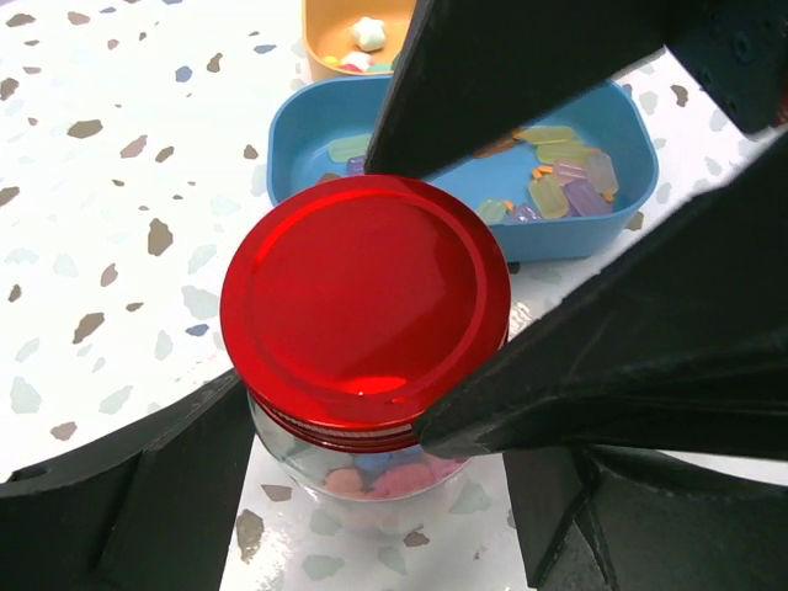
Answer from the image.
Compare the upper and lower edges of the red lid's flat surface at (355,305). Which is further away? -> the upper edge
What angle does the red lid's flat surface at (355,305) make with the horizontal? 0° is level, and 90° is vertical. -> 2 degrees
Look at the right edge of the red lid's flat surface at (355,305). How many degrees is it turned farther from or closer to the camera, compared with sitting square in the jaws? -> 2 degrees closer to the camera
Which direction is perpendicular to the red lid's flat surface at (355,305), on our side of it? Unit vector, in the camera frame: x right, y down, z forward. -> x=-0.03, y=-0.46, z=-0.89
